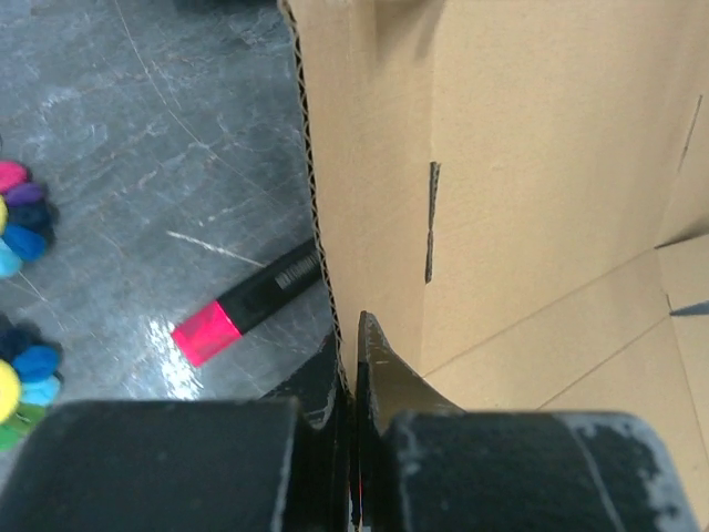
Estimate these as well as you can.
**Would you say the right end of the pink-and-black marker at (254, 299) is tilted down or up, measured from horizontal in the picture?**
up

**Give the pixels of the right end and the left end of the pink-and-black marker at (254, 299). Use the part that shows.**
(321, 251) and (182, 351)

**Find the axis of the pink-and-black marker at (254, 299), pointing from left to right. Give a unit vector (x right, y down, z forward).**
(0.76, -0.57, 0.29)

